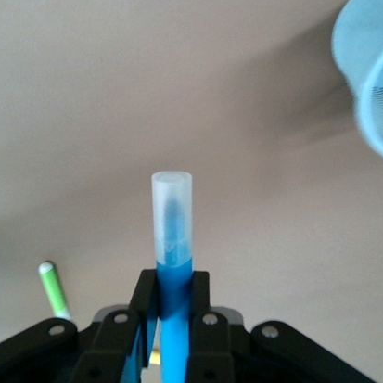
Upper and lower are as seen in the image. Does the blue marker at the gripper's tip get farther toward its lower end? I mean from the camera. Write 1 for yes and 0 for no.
1
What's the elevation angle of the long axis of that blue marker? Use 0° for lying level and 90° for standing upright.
20°
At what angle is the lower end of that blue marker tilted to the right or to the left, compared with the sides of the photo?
0°
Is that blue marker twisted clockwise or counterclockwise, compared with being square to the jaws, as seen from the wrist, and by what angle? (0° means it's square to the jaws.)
2° clockwise
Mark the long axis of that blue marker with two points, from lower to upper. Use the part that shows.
(174, 382) and (173, 171)
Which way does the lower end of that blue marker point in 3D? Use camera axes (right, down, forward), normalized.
[-0.01, 0.94, 0.33]
